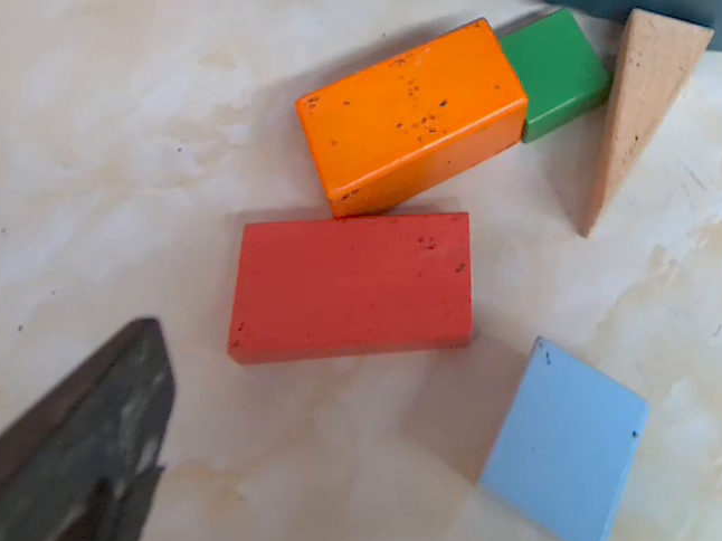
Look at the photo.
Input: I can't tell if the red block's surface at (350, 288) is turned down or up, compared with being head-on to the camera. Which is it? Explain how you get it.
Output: Normal (right, down, forward): [-0.09, -0.18, -0.98]
Result: up
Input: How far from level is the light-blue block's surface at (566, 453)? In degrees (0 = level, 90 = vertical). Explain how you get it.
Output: Normal (right, down, forward): [-0.10, -0.22, -0.97]
Up: [-0.10, -0.24, -0.96]
Result: 1 deg
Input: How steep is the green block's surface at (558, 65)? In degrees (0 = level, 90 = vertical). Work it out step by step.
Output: Normal (right, down, forward): [-0.14, -0.24, -0.96]
Up: [-0.10, -0.24, -0.96]
Result: 3 deg
